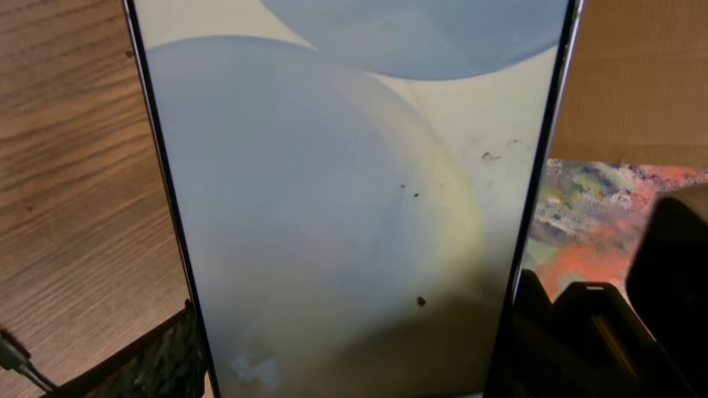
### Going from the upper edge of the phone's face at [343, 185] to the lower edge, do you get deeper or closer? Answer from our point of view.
Deeper.

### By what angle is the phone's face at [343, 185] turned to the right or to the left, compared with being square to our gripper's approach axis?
0 deg.

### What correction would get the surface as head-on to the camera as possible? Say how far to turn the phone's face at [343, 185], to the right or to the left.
Turn it to the right by 2 deg.

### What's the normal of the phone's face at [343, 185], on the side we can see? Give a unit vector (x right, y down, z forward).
[0.00, 0.37, -0.93]

